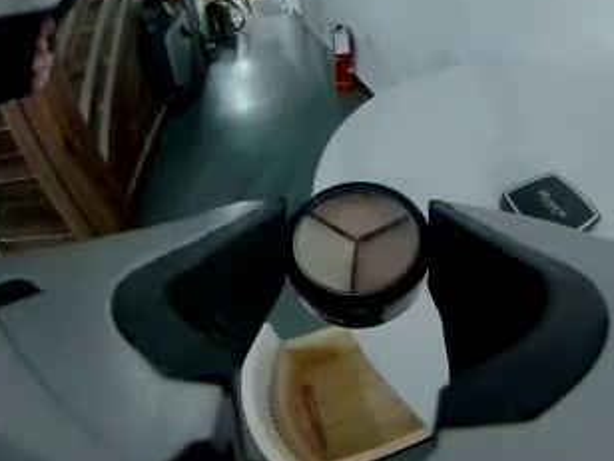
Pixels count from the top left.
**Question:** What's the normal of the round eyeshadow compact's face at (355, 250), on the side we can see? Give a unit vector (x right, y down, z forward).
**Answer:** [-0.17, -0.19, -0.97]

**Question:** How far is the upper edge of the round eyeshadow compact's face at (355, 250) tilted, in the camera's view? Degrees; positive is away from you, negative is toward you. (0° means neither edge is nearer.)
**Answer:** 7

